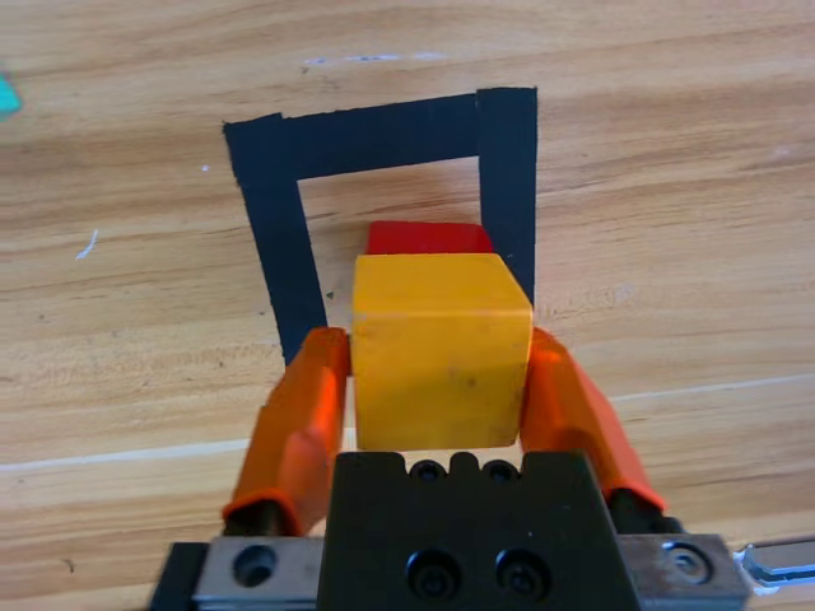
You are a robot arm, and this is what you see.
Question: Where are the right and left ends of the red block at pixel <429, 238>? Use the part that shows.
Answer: <492, 239> and <366, 237>

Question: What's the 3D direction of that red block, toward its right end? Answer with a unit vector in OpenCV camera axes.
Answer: (1.00, 0.01, 0.07)

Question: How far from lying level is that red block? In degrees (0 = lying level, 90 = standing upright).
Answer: 1°

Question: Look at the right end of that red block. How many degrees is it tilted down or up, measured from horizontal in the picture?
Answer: 1° down

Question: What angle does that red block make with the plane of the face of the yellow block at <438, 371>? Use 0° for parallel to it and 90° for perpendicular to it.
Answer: 0°

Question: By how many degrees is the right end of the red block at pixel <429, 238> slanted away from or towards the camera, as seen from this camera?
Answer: 7° away from the camera

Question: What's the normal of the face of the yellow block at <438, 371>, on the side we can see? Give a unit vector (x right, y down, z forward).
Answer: (0.05, 0.45, -0.89)

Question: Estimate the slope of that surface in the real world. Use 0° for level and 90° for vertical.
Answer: 1°

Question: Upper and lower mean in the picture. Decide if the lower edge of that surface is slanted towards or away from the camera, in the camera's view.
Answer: away from the camera

